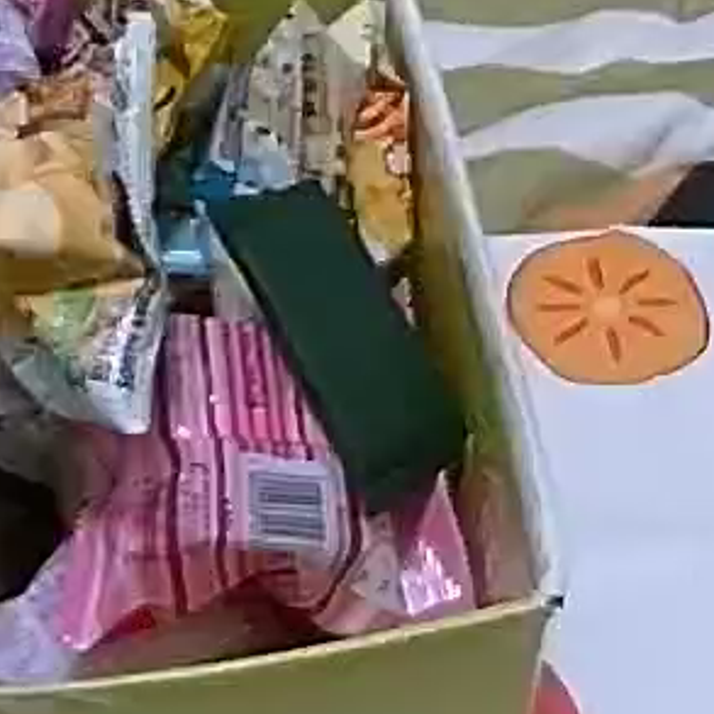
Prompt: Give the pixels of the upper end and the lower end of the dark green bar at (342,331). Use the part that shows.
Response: (253,172) and (433,489)

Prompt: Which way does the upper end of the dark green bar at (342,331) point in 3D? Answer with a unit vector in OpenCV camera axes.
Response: [-0.47, -0.84, 0.28]

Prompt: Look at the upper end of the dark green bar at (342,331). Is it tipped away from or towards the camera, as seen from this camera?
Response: away

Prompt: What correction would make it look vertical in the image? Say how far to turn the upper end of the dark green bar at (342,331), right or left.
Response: turn it 30° right

